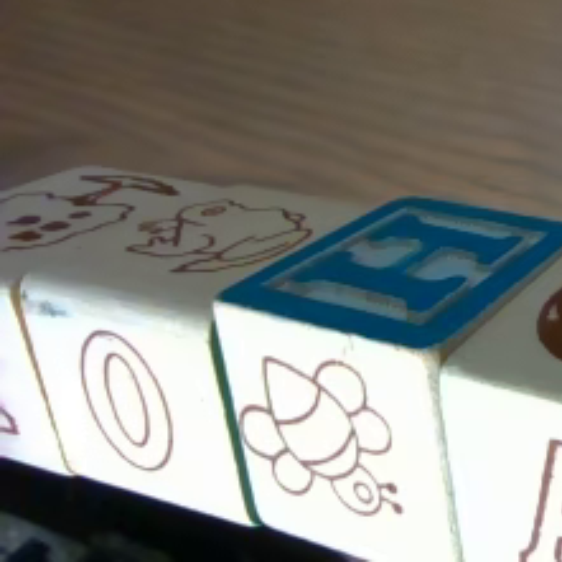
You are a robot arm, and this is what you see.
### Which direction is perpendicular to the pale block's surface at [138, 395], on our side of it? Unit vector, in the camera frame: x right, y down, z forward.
(-0.73, 0.38, -0.56)

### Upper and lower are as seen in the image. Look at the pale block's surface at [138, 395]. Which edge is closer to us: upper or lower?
upper

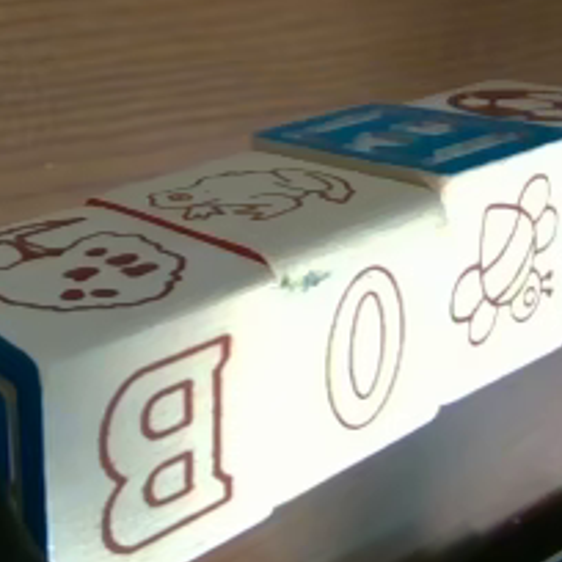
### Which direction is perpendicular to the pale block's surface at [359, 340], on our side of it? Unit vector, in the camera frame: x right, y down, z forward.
(0.78, 0.25, -0.58)

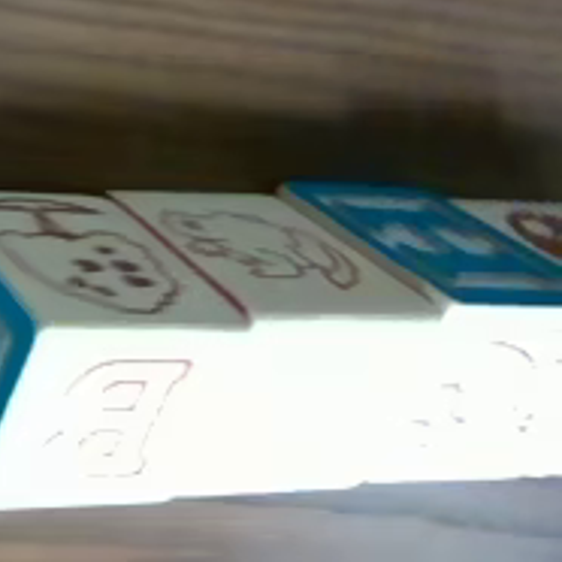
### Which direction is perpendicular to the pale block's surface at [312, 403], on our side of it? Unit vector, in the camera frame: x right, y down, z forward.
(0.65, 0.53, -0.55)

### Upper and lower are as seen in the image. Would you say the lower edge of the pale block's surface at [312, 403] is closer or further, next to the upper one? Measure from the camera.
further

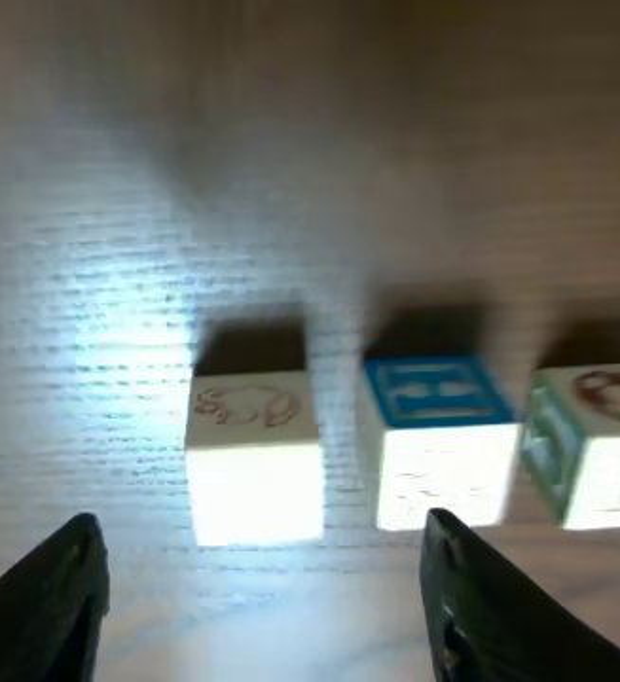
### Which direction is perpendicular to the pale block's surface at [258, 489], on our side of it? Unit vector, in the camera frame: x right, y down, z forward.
(0.10, 0.40, -0.91)

